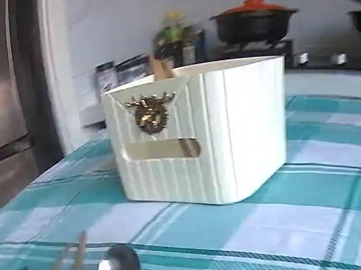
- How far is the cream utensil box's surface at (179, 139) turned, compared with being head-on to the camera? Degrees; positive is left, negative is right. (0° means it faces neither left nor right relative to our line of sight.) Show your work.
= Normal (right, down, forward): [-0.57, 0.34, -0.75]
Result: 38
